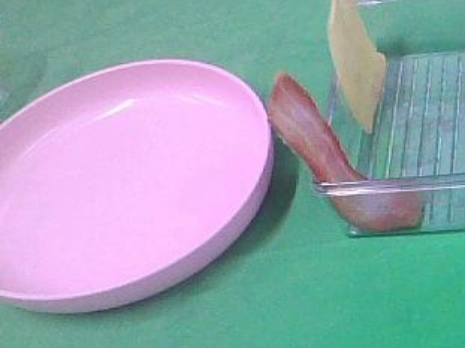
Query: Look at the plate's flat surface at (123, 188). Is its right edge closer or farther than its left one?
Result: closer
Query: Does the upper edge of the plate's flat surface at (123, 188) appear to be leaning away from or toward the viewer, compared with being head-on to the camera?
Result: away
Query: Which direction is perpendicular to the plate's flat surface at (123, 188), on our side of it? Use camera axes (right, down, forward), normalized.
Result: [-0.33, -0.68, -0.66]
